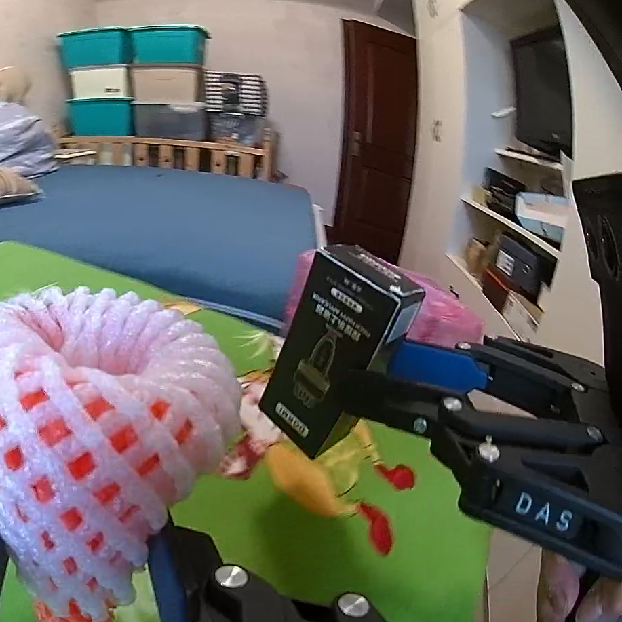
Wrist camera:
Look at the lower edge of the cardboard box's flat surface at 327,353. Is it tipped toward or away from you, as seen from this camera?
away
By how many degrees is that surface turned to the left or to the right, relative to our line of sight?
left by 25 degrees
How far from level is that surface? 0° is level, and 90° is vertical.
89 degrees
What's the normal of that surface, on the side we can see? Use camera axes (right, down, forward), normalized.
[-0.43, 0.19, -0.88]
